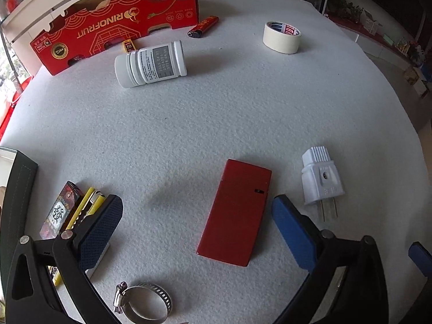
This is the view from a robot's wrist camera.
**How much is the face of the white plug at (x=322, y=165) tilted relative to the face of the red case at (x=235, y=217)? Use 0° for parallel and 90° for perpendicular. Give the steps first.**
Normal (right, down, forward): x=-0.02, y=-0.47, z=-0.88
Other normal: x=0.02, y=-0.37, z=-0.93
Result: 7 degrees

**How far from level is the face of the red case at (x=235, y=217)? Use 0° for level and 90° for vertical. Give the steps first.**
Normal (right, down, forward): x=0.02, y=-0.37, z=-0.93
Up: x=0.01, y=-0.38, z=-0.93
Result: 0 degrees

